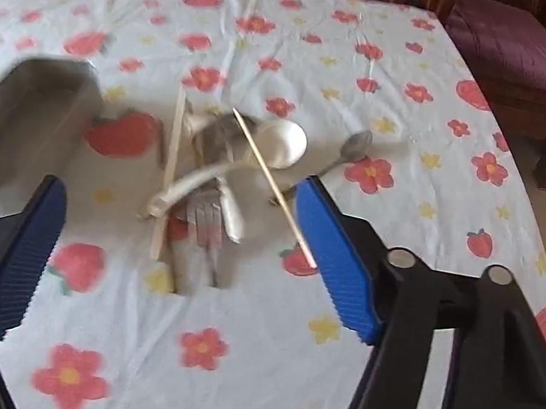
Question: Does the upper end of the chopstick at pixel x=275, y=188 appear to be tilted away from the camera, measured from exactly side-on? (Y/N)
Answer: Y

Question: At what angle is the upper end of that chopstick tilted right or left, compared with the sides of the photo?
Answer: left by 27°

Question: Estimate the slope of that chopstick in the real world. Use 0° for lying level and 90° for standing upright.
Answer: 2°

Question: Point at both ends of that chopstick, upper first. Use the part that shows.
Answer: x=234, y=108 and x=315, y=268

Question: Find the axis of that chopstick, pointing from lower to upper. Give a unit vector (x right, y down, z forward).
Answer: (-0.39, -0.79, 0.47)

